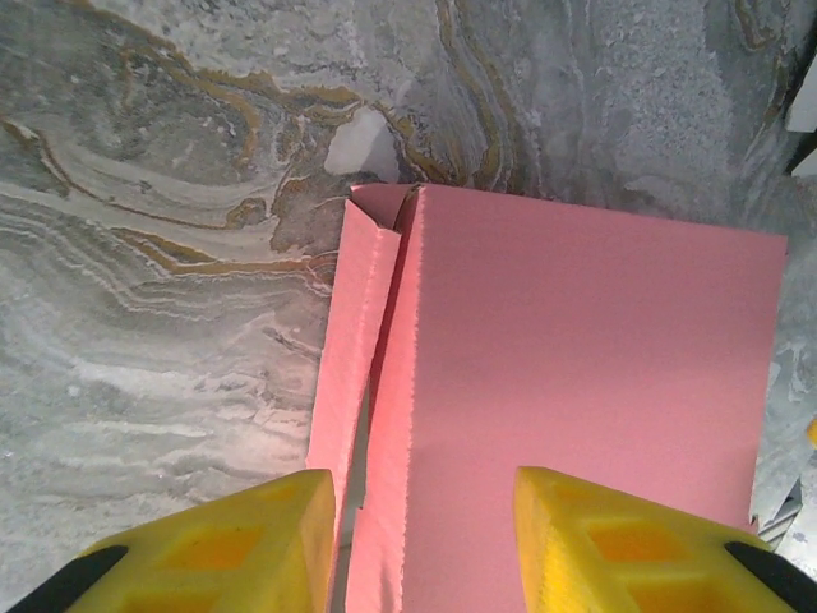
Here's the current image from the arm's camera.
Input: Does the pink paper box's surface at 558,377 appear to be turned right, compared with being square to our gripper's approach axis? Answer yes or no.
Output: Yes
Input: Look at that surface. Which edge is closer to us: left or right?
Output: Left
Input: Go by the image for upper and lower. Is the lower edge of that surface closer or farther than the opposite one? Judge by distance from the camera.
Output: Farther
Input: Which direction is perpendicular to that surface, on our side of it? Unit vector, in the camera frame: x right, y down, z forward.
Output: (0.53, 0.13, -0.84)
